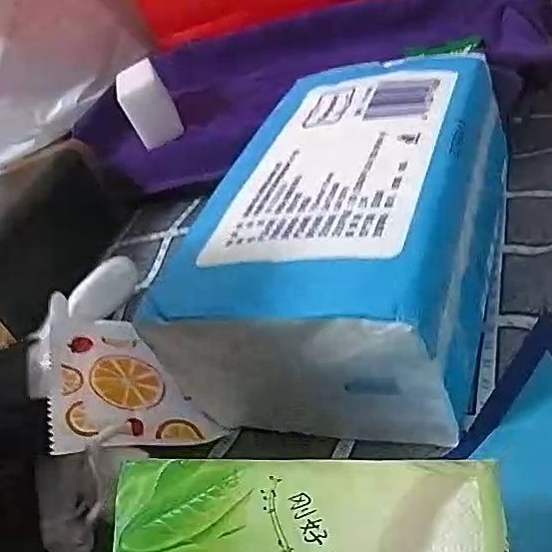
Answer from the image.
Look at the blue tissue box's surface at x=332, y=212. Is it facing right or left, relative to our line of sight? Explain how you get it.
Normal (right, down, forward): (-0.36, -0.72, -0.60)
Result: left
